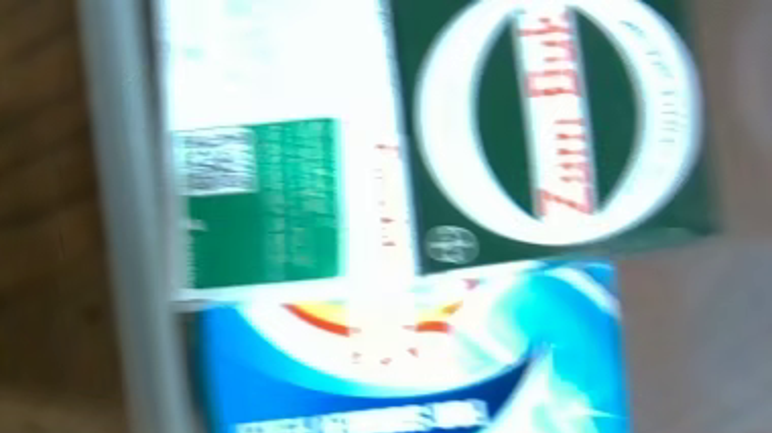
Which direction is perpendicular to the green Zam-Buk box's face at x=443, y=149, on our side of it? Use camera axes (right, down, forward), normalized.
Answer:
x=0.31, y=-0.15, z=-0.94
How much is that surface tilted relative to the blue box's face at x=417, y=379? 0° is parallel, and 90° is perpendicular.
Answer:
2 degrees
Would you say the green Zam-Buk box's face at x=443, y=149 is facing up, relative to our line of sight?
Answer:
yes
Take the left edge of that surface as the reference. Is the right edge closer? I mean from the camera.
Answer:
no
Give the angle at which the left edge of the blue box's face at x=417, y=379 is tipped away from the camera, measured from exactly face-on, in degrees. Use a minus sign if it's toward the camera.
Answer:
-23
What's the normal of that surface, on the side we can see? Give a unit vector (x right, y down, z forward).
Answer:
x=0.34, y=-0.16, z=-0.93
